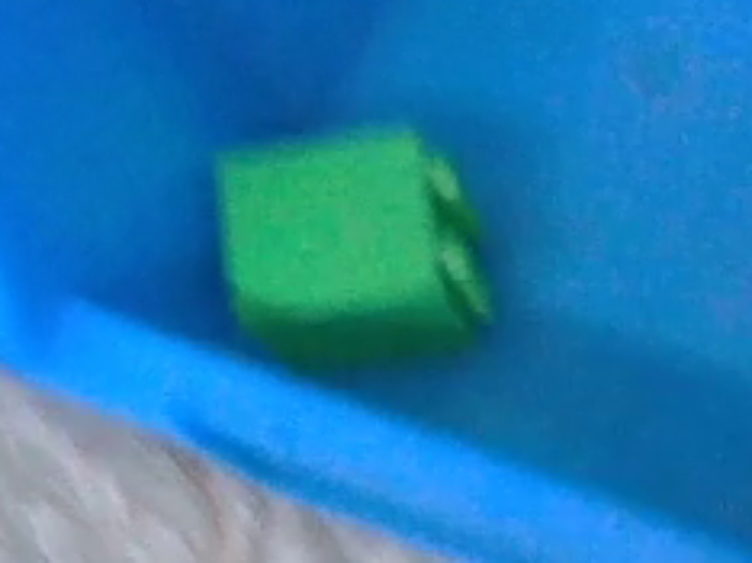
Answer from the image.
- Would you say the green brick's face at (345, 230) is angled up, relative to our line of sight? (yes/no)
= yes
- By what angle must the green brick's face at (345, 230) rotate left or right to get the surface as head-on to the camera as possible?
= turn it right by 17 degrees
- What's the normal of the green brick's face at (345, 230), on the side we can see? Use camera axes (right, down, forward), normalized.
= [-0.26, -0.37, -0.89]
